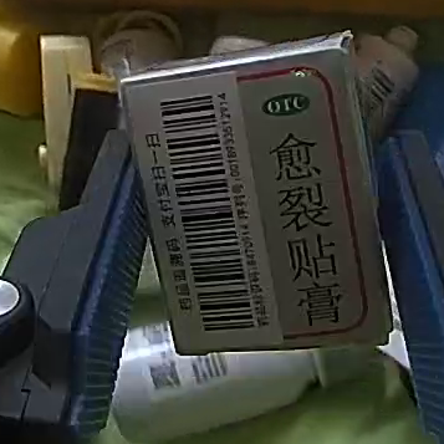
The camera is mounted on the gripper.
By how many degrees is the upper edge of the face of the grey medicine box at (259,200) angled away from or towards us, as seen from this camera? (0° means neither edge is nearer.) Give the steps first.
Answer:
Normal (right, down, forward): [-0.18, 0.24, -0.96]
Result: 12° towards us.
